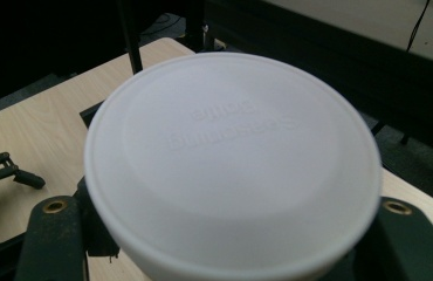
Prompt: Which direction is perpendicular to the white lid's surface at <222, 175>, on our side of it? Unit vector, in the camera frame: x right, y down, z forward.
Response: (0.09, -0.62, -0.78)

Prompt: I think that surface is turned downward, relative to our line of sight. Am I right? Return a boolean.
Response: False

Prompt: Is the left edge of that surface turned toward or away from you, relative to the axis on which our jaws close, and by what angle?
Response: Away by 1°

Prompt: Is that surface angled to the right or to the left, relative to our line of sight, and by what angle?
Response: Right by 8°

